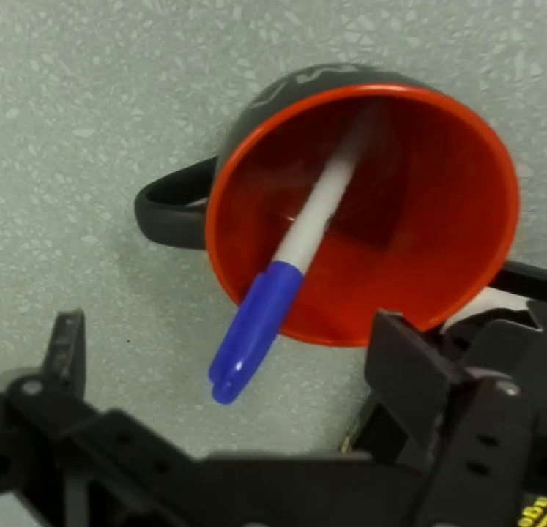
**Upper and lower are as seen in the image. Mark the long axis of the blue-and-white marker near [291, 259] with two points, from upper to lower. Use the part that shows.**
[372, 104] and [217, 401]

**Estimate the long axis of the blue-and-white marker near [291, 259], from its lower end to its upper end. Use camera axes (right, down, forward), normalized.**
(0.40, -0.77, 0.50)

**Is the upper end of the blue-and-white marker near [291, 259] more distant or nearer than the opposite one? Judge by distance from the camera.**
more distant

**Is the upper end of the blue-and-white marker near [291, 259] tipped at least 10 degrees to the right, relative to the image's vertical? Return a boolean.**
true

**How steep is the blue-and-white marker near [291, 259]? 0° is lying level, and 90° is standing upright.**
52 degrees

